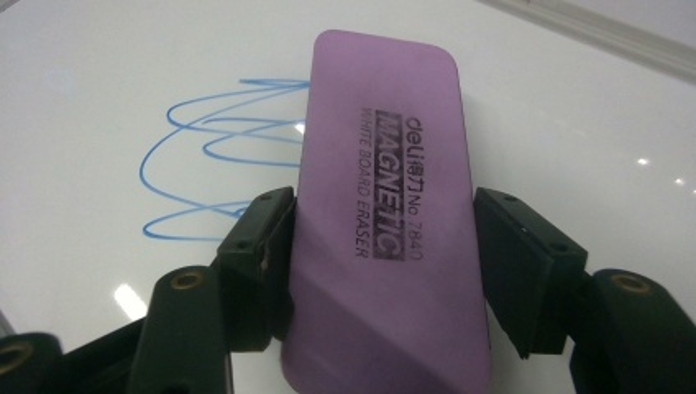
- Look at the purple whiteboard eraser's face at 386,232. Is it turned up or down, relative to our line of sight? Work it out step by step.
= Normal (right, down, forward): (0.09, -0.38, -0.92)
Result: Up
